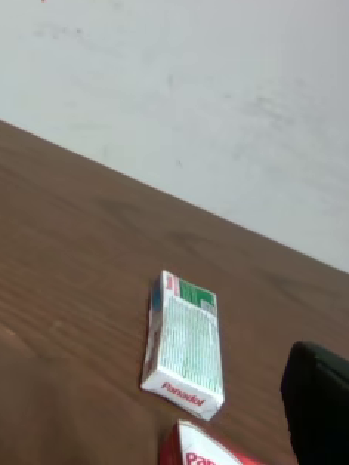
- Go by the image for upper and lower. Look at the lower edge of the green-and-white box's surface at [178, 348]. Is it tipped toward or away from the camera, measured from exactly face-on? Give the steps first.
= Normal (right, down, forward): (0.43, -0.79, -0.43)
Result: toward the camera
